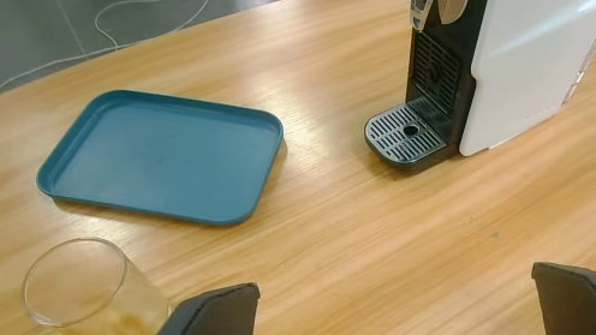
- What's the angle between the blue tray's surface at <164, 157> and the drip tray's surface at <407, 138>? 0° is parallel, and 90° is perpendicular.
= 0°
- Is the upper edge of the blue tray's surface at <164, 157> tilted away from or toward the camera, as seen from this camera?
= Away
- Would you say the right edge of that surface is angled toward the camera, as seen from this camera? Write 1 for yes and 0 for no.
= 1
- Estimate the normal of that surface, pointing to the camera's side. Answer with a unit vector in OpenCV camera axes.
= x=-0.12, y=-0.70, z=-0.70
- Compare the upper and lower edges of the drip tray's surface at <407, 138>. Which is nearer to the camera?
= The lower edge
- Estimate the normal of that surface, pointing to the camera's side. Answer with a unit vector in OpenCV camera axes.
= x=-0.12, y=-0.70, z=-0.70
